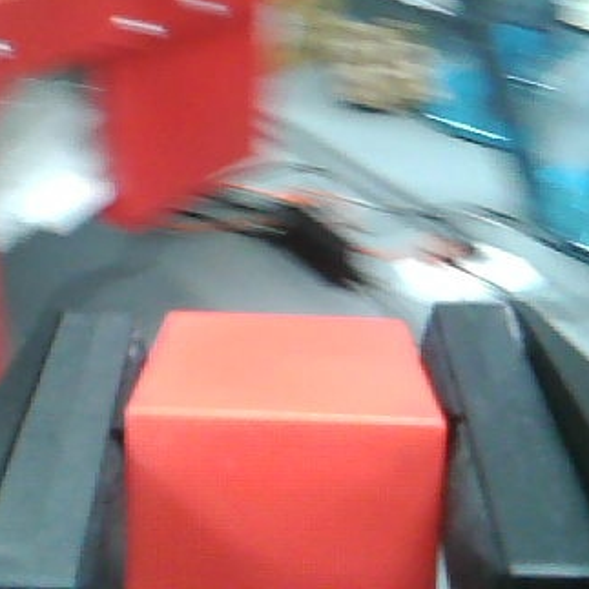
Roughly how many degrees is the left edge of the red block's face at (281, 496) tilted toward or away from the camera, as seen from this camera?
0 degrees
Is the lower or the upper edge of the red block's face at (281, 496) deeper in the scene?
lower
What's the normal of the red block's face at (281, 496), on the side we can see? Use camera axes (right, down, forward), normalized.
(0.02, 0.38, -0.92)
